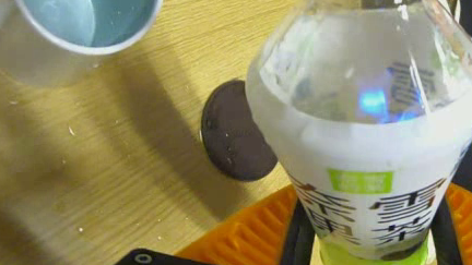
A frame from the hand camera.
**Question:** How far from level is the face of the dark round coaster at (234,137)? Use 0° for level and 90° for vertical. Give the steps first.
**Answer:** Normal (right, down, forward): [0.71, -0.09, -0.70]
Up: [0.71, -0.09, -0.70]
Result: 0 degrees.

